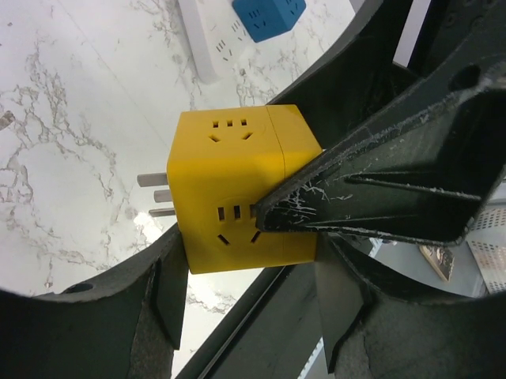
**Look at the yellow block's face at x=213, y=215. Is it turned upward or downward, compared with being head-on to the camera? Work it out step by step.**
Normal (right, down, forward): x=0.12, y=0.54, z=-0.83
Result: Down

